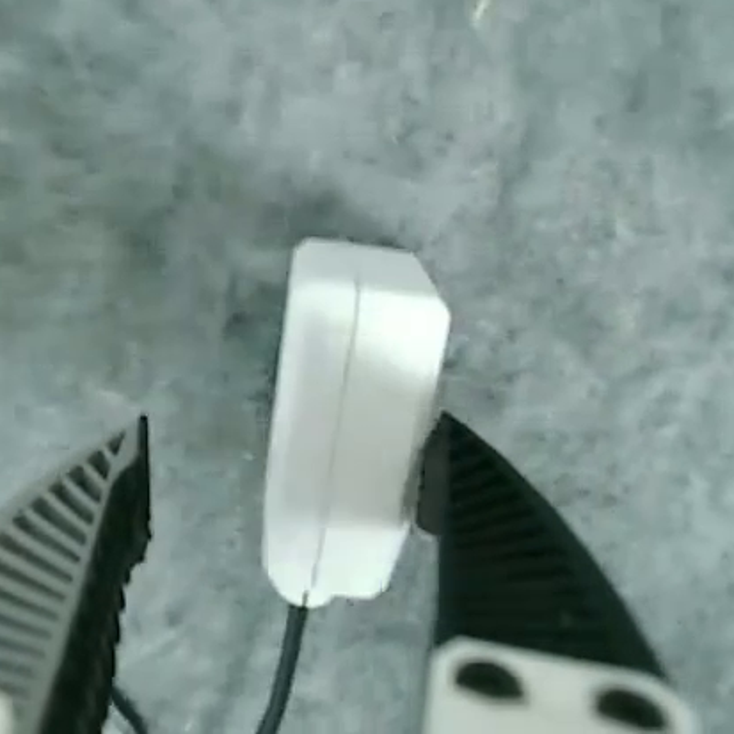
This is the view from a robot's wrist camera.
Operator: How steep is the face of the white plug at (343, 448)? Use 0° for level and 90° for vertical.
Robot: 3 deg
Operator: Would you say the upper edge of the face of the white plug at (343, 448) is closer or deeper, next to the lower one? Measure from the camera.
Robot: closer
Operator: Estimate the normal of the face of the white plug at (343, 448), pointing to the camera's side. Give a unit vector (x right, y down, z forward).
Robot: (0.02, 0.41, -0.91)
